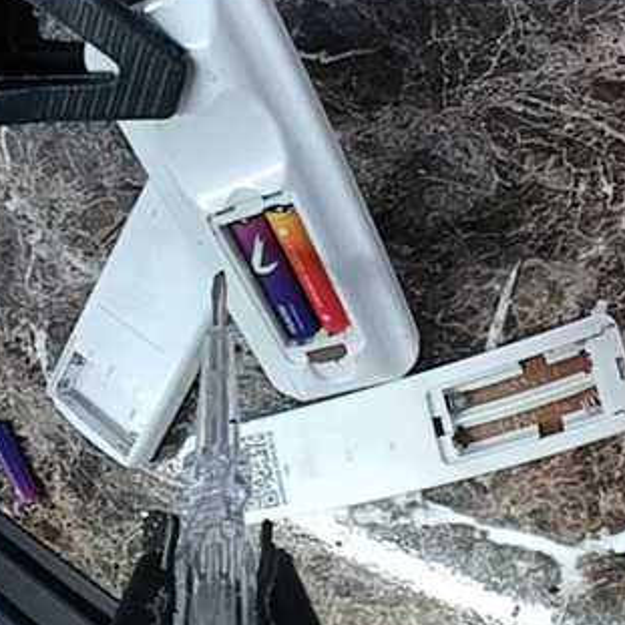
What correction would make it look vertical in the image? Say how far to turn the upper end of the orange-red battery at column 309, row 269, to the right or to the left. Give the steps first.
Ends: upper column 277, row 206; lower column 340, row 333
Result: turn it right by 26°
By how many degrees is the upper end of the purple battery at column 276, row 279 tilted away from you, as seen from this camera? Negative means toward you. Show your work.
Ends: upper column 243, row 217; lower column 309, row 340
Axis, lower to upper (right, down, forward): (-0.39, -0.76, -0.52)
Result: -28
